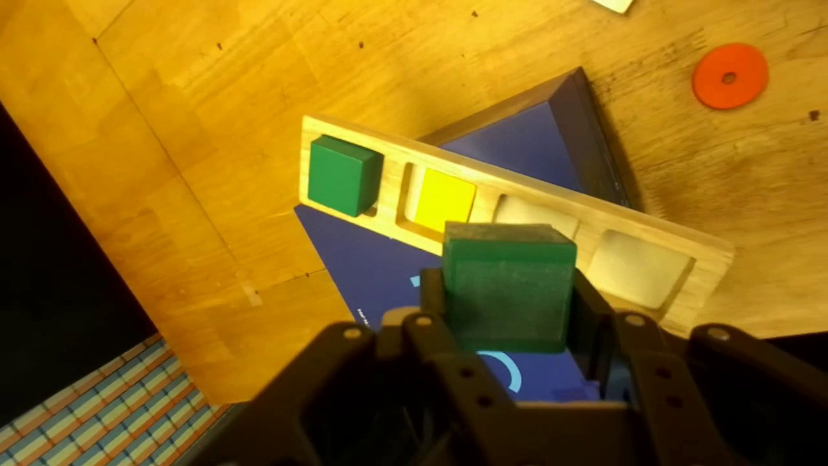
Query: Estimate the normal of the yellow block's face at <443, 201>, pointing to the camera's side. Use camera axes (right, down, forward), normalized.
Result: x=-0.44, y=0.46, z=-0.77
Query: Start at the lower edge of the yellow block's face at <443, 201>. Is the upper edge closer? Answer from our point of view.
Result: yes
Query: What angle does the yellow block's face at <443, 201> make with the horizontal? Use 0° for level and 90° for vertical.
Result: 4 deg
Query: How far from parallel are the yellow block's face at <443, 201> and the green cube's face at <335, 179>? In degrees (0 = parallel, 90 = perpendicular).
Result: 3 deg
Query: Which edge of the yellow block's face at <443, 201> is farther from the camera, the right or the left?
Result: the left edge
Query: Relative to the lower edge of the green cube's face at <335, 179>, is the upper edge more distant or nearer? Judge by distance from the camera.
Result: nearer
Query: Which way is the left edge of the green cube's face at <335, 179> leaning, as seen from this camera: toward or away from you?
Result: away
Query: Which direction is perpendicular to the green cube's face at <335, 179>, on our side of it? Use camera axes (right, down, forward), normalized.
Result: x=-0.40, y=0.44, z=-0.80
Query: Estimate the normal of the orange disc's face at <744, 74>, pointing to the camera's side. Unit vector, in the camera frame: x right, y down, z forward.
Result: x=-0.36, y=0.40, z=-0.84
